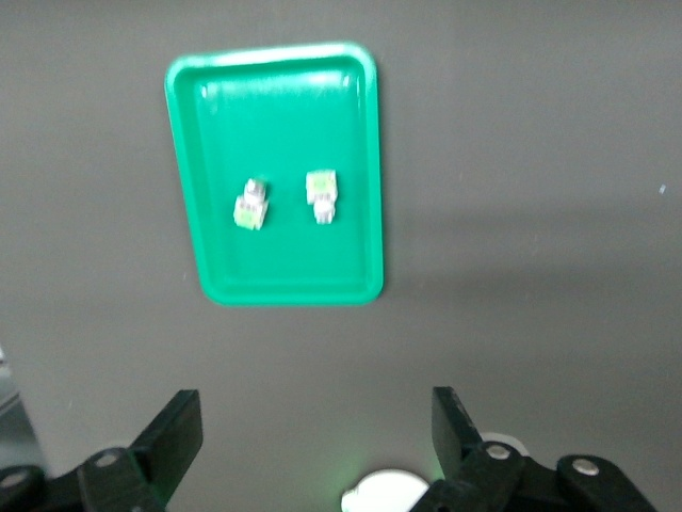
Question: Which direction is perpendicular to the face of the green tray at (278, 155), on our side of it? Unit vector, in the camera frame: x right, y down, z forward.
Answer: [-0.13, 0.32, -0.94]

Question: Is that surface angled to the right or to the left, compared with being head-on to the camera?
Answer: Left

